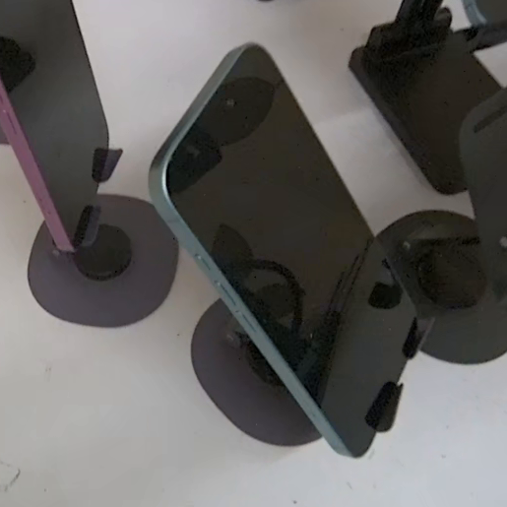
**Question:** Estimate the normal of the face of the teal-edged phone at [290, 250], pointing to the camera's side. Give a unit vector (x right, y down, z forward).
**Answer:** x=0.75, y=-0.03, z=-0.66

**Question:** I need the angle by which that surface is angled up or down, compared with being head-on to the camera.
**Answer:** 3 degrees up

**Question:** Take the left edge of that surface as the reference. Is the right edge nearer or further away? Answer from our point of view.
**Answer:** Further away

